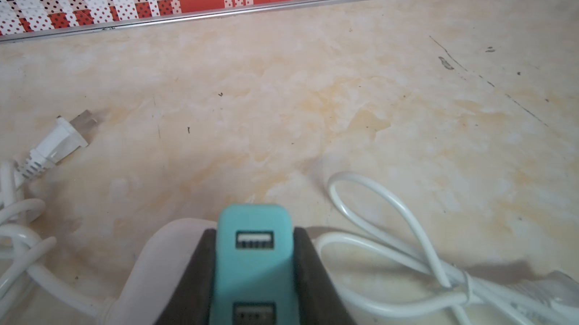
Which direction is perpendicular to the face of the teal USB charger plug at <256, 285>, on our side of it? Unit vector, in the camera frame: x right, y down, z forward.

(0.12, -0.17, -0.98)

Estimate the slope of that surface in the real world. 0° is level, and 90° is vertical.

19°

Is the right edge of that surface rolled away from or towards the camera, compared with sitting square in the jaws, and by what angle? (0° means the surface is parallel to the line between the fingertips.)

towards by 1°

